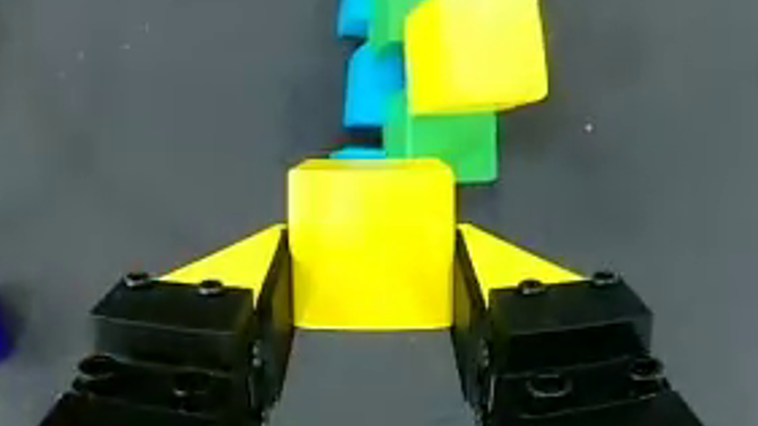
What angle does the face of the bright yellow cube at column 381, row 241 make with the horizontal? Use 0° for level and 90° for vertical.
9 deg

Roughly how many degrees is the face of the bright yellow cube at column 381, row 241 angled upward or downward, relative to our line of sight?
0 deg

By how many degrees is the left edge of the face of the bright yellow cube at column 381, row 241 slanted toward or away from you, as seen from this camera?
toward me by 7 deg

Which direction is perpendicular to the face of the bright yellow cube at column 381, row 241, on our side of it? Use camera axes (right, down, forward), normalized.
[0.12, -0.05, -0.99]

